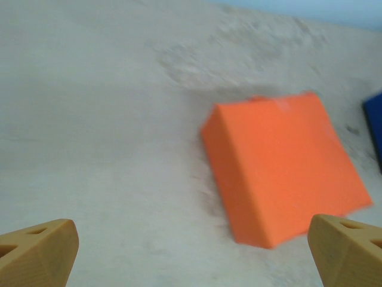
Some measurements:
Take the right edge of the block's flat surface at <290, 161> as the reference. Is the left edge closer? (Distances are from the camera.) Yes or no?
Yes.
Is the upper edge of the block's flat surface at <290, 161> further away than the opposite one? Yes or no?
Yes.
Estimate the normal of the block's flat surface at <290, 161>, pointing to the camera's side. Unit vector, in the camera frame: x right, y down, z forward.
[0.27, -0.38, -0.89]
